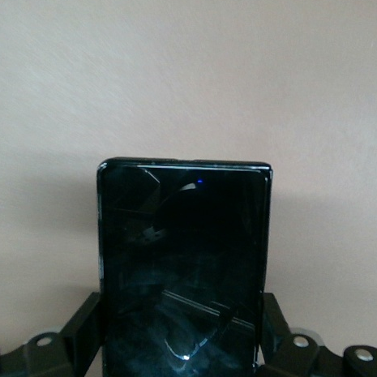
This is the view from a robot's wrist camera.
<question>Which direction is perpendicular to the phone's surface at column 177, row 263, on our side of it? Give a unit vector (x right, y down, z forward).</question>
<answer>(-0.05, 0.15, -0.99)</answer>
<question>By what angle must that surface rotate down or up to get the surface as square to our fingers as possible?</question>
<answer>turn it up by 3°</answer>
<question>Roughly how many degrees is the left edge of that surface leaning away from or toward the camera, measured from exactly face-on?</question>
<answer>away from the camera by 5°</answer>
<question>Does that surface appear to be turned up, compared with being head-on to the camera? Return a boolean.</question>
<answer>false</answer>
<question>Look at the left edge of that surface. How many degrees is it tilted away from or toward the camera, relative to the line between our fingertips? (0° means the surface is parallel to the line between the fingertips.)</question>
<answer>0°</answer>
